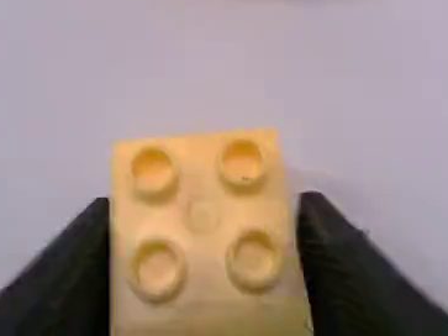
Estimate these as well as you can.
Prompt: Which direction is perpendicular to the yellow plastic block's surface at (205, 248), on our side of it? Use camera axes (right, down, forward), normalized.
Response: [0.07, -0.30, -0.95]

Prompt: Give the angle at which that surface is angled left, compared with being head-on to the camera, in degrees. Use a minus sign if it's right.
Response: -2

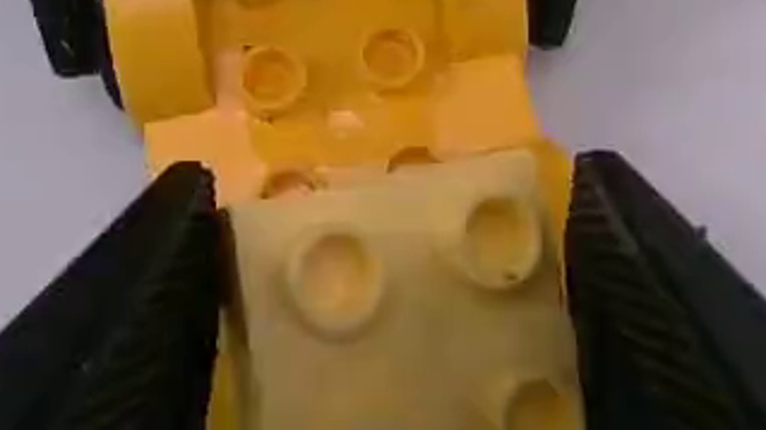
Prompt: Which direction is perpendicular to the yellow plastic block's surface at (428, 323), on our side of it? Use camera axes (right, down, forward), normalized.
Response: [0.15, 0.02, -0.99]

